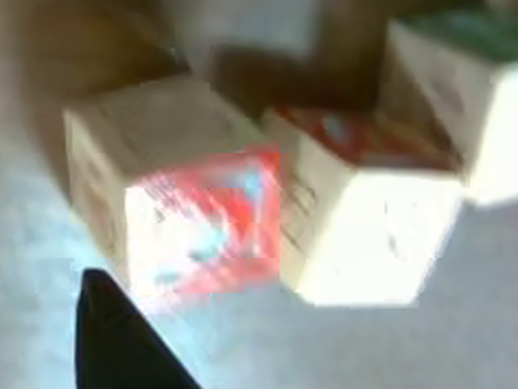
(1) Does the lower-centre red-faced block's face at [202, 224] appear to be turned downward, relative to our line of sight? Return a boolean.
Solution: true
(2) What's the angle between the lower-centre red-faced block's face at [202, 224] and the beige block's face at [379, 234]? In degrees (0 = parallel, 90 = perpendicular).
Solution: 0°
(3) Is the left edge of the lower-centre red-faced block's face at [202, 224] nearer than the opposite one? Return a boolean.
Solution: true
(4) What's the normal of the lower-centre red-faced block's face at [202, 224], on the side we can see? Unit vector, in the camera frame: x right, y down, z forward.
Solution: (0.48, 0.53, -0.70)
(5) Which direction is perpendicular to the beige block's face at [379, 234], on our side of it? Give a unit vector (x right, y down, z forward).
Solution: (0.48, 0.53, -0.70)
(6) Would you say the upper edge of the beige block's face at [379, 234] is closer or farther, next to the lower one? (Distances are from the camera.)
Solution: closer
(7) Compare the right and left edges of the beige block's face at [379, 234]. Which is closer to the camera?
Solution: the left edge
